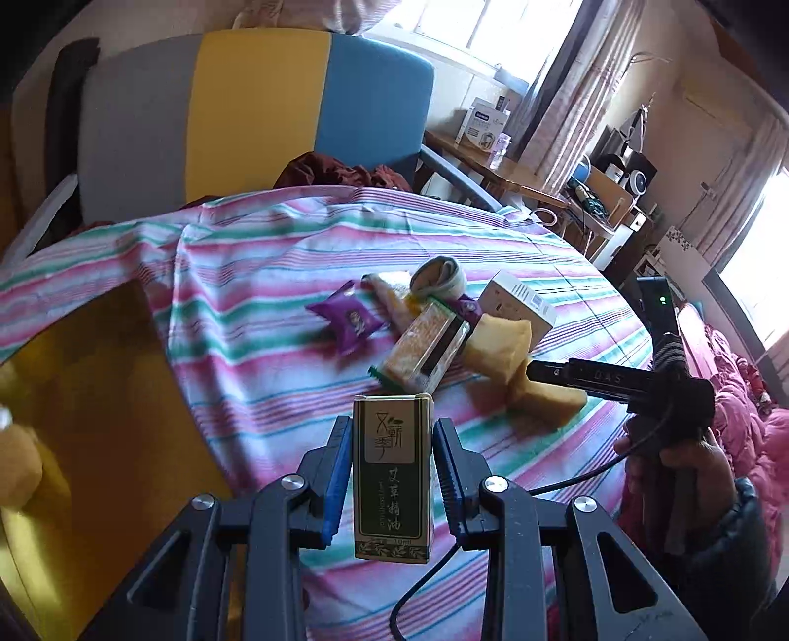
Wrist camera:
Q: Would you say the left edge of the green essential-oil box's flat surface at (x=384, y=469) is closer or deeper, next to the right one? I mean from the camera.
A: Deeper.
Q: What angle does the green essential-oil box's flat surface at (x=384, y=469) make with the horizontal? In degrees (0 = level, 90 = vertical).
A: 35 degrees.
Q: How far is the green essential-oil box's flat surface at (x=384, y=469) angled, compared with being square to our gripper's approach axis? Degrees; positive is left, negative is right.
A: 14
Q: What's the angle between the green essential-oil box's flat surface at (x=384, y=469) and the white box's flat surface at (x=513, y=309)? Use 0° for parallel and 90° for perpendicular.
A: 52 degrees.
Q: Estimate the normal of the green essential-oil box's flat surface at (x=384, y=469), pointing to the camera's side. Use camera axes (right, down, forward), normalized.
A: [-0.18, -0.39, -0.90]
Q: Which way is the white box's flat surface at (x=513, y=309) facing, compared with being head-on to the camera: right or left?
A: Left.
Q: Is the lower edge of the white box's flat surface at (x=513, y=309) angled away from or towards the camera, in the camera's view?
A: Away.
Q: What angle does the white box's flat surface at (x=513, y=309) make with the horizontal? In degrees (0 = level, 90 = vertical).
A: 85 degrees.
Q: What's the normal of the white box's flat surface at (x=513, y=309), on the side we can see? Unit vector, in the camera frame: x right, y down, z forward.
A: [-0.54, 0.40, -0.74]
